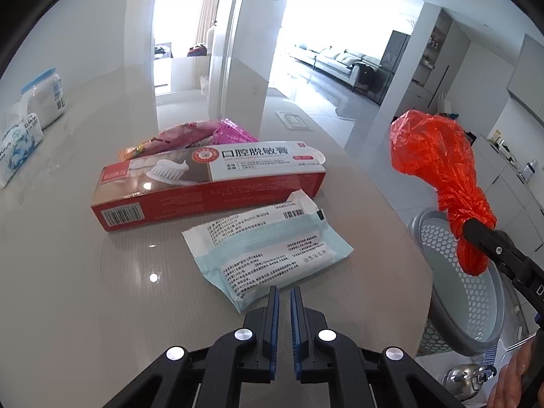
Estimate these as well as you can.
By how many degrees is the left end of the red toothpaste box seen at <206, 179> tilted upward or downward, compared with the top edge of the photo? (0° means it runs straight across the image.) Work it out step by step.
Ends: left <91, 207>; right <325, 166>
Result: Downward by 10 degrees
